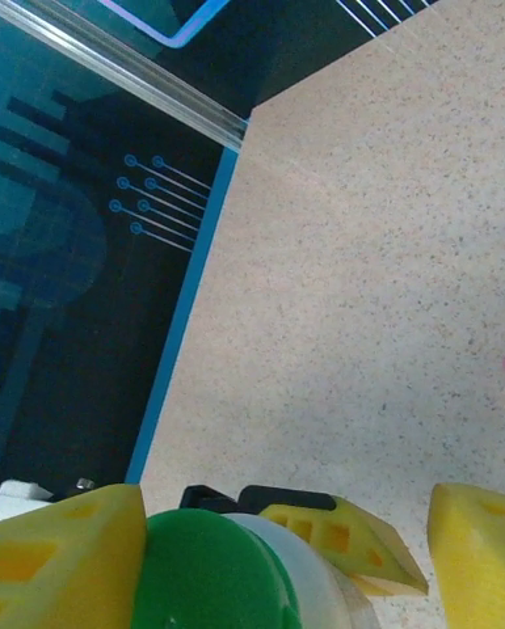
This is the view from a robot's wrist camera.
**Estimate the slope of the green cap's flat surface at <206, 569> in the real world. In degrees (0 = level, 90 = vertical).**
34 degrees

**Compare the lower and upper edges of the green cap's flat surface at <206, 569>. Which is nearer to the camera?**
Lower

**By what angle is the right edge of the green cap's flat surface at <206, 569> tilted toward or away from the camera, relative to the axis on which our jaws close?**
Toward by 17 degrees

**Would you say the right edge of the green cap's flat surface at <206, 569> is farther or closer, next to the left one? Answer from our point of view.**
Closer

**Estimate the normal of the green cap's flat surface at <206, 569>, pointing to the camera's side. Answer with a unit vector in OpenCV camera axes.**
x=-0.34, y=-0.61, z=-0.72

